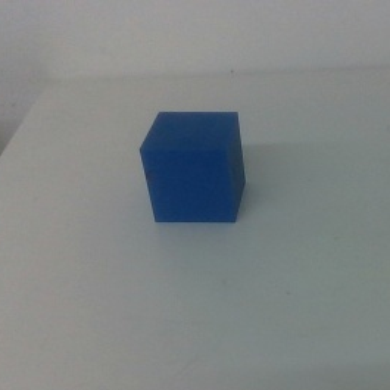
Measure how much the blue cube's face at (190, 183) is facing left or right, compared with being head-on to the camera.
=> Left by 11°.
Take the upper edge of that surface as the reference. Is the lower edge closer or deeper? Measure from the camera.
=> Deeper.
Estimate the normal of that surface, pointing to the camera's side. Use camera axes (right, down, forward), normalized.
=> (-0.15, 0.62, -0.77)
